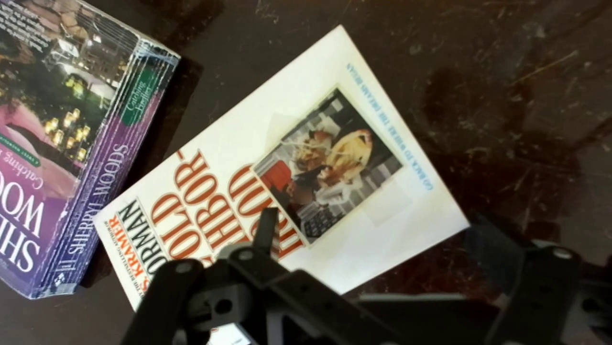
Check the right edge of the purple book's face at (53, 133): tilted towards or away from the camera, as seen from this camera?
towards

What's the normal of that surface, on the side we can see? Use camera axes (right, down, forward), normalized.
[-0.26, 0.00, -0.97]

